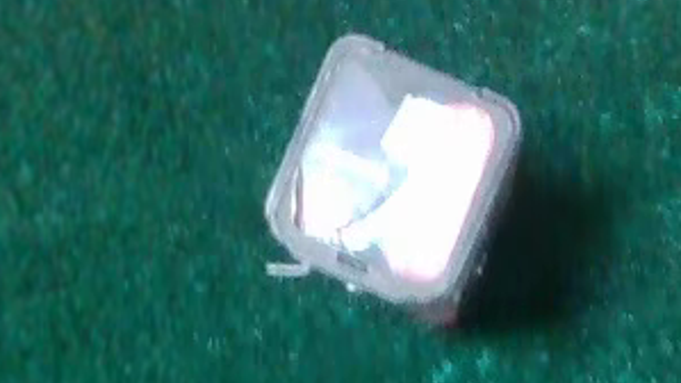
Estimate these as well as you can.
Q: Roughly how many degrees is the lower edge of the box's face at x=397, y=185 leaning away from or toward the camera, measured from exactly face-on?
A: Toward by 10°
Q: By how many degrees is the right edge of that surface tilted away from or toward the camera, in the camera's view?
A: Toward by 3°
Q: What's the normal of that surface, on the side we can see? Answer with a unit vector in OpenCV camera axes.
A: x=-0.08, y=-0.17, z=-0.98
